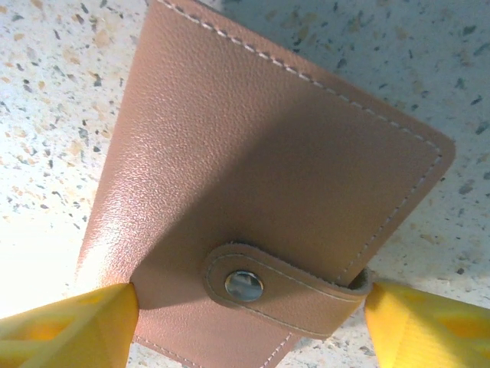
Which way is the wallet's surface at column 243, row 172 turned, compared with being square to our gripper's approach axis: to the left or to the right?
Left
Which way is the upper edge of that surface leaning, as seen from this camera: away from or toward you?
Toward
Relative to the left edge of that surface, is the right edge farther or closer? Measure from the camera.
Closer
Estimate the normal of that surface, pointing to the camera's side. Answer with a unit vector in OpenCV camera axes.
[-0.15, 0.38, -0.91]
